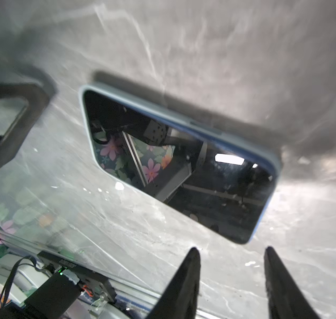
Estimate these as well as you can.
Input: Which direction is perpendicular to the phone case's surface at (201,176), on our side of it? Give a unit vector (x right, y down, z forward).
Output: x=-0.54, y=0.46, z=-0.70
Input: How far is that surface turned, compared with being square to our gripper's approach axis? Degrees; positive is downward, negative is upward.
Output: 1
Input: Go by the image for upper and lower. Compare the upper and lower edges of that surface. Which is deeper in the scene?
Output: lower
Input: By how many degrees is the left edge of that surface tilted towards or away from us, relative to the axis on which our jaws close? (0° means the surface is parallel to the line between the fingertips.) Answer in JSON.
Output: {"direction": "away", "degrees": 17}
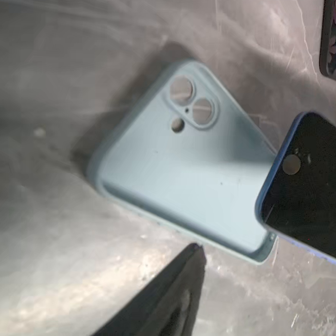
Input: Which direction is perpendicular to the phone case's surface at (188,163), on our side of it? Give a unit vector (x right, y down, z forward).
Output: x=0.51, y=0.19, z=-0.84
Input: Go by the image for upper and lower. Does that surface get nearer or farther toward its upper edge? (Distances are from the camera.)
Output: nearer
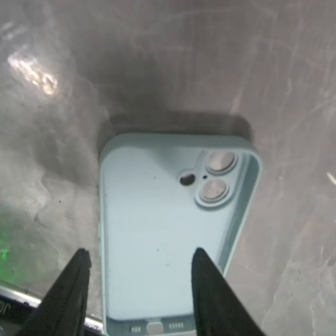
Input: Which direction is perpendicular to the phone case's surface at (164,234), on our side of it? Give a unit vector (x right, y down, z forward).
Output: x=0.20, y=0.59, z=-0.78
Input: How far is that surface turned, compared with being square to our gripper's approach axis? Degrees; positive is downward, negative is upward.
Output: 1
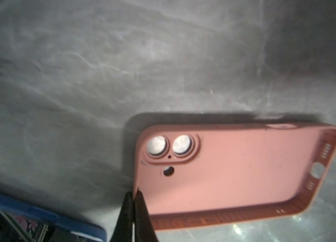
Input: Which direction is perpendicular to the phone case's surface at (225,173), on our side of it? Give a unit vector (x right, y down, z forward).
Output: x=0.32, y=0.30, z=-0.90
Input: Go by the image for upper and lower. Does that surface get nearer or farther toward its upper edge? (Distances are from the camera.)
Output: nearer
